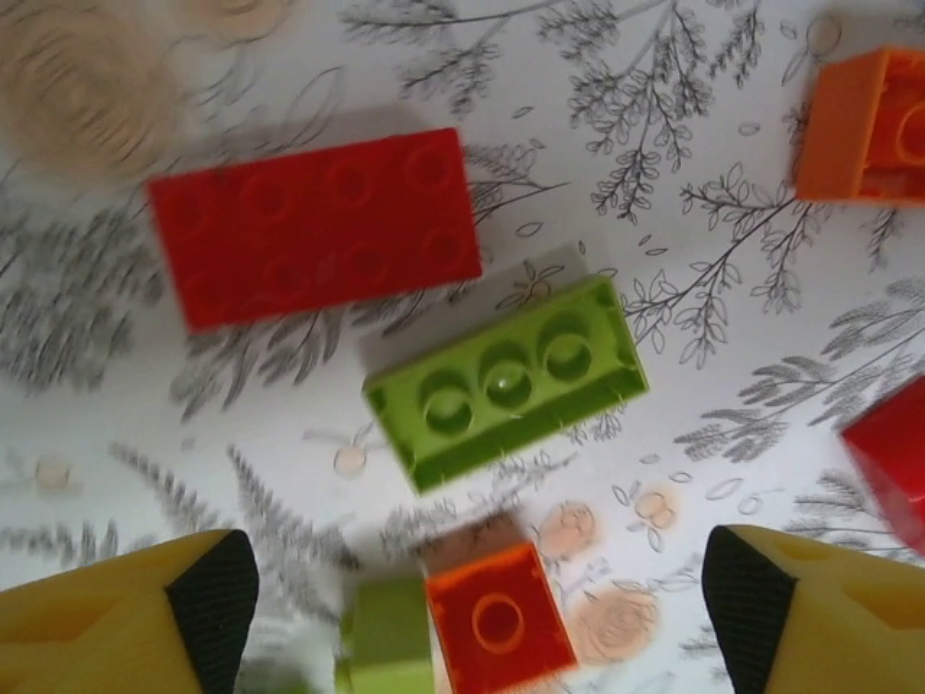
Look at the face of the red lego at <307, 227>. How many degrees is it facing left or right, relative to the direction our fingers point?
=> 8 deg right
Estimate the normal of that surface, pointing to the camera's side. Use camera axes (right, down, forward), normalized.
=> (0.12, 0.26, -0.96)
